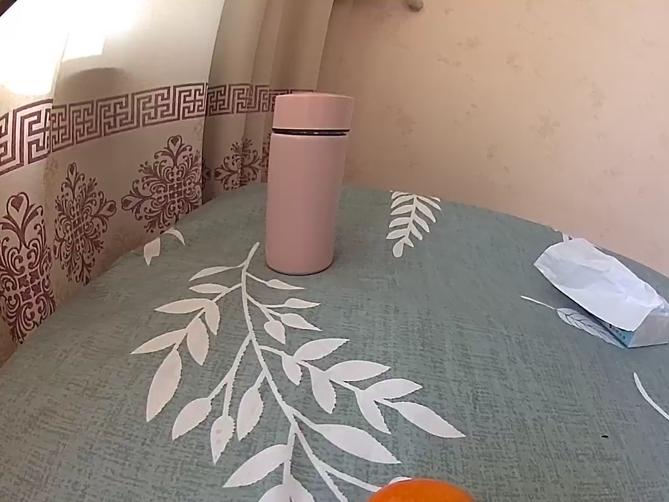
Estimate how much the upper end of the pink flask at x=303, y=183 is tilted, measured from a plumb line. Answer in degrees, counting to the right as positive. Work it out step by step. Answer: Ends: upper x=319, y=92; lower x=293, y=275
Axis, lower to upper (right, down, forward): x=0.11, y=-0.91, z=-0.39
Up: x=0.08, y=-0.91, z=-0.40
Result: 2
